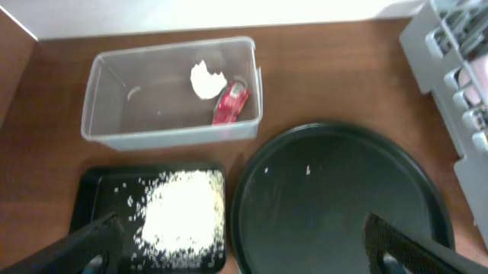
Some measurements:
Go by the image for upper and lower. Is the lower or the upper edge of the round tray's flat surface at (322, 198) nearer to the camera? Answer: Lower.
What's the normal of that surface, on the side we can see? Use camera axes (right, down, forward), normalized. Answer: (-0.06, -0.37, -0.93)
